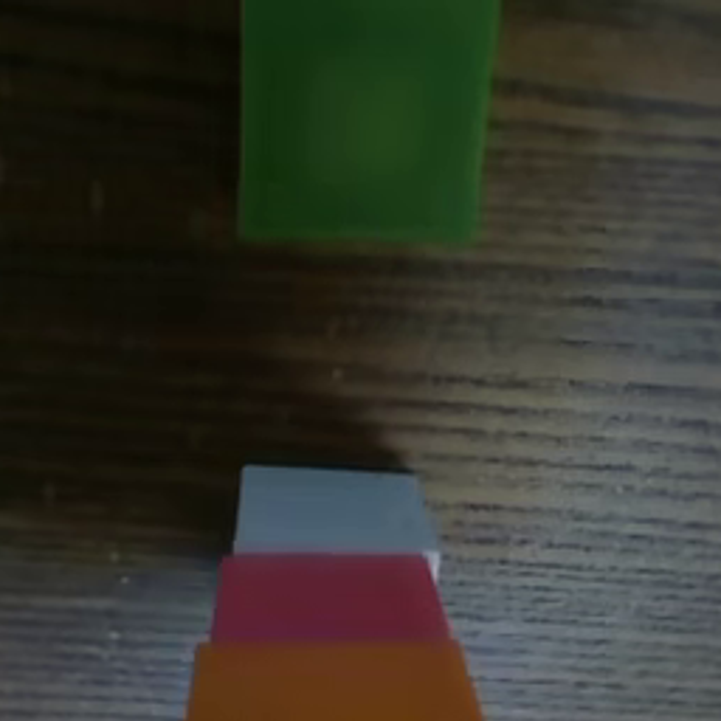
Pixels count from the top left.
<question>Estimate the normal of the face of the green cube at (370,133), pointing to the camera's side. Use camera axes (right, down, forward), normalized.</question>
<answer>(0.01, 0.20, -0.98)</answer>
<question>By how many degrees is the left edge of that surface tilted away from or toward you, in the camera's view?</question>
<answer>1° toward me</answer>
